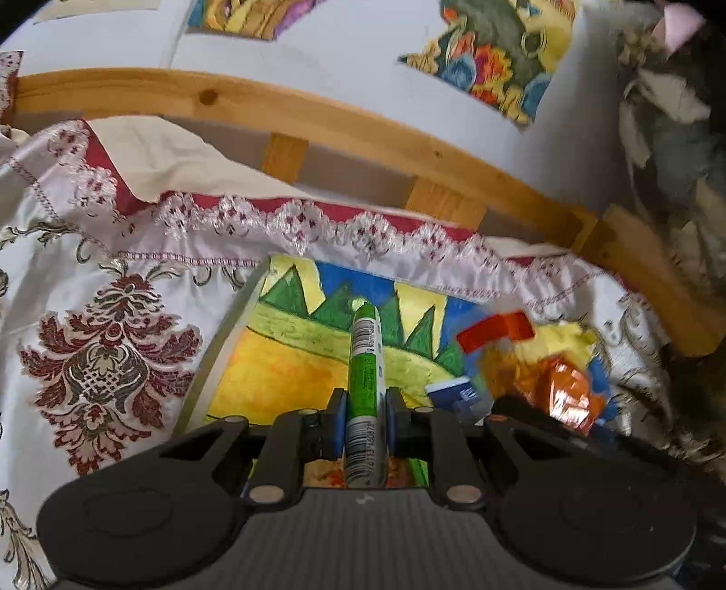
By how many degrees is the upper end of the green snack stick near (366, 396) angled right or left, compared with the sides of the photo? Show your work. Ends: upper (367, 302); lower (364, 488)
Result: right by 1°
